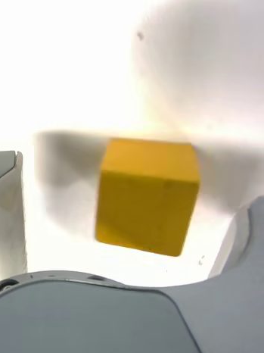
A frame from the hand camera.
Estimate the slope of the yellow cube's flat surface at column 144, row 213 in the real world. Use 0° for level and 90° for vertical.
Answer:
2°
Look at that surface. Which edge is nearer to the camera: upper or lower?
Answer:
the upper edge
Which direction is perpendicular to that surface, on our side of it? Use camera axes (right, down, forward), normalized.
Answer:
[-0.05, 0.44, -0.90]
